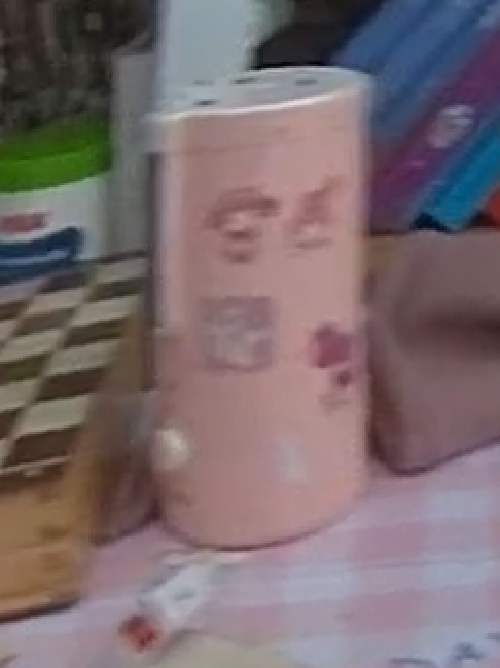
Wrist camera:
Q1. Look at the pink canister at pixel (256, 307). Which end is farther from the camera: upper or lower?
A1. the lower end

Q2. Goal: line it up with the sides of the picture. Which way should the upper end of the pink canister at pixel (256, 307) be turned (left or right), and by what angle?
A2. turn it 1° left

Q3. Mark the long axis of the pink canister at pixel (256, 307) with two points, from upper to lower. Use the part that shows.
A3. (267, 70) and (263, 544)

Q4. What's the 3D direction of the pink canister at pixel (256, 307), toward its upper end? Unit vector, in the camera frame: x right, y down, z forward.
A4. (-0.06, -0.95, -0.31)

